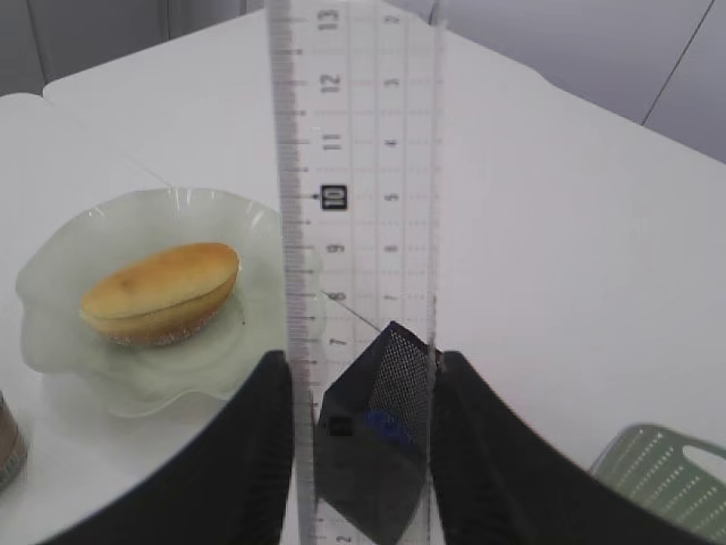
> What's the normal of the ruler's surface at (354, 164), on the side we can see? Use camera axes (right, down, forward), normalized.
x=-0.05, y=0.24, z=-0.97
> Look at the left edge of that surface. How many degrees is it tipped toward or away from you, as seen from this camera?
Away by 4°
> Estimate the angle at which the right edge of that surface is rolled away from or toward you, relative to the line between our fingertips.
Toward by 4°
